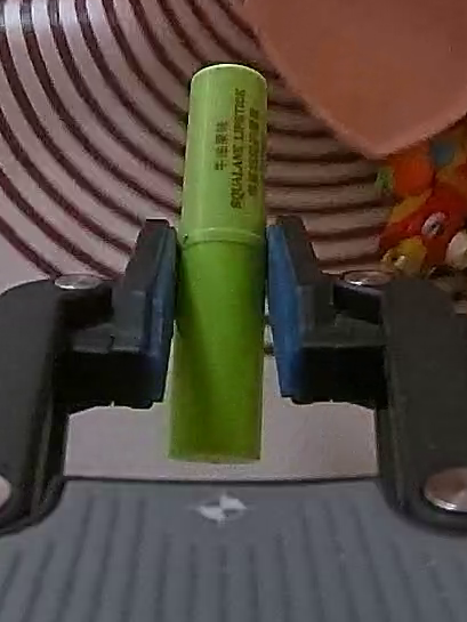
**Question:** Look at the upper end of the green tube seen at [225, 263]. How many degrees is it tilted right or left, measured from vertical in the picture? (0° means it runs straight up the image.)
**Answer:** right by 2 deg

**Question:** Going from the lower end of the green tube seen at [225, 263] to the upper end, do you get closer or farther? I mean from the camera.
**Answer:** farther

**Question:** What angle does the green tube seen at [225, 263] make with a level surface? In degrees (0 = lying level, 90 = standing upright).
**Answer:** 2 deg

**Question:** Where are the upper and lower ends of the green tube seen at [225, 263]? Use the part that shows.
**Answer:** [232, 64] and [217, 460]

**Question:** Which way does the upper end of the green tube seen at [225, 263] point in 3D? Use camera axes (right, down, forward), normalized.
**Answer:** (0.03, -0.95, 0.31)

